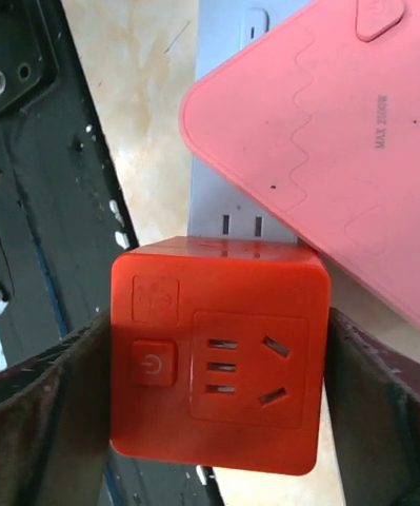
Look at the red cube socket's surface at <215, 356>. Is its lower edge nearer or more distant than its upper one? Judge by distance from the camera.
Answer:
more distant
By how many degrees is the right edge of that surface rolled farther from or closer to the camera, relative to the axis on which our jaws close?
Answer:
closer by 7 deg
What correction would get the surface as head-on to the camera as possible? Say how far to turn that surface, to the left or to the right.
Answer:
turn it right by 9 deg
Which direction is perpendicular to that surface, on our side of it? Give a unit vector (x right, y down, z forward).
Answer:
(-0.16, 0.07, -0.98)
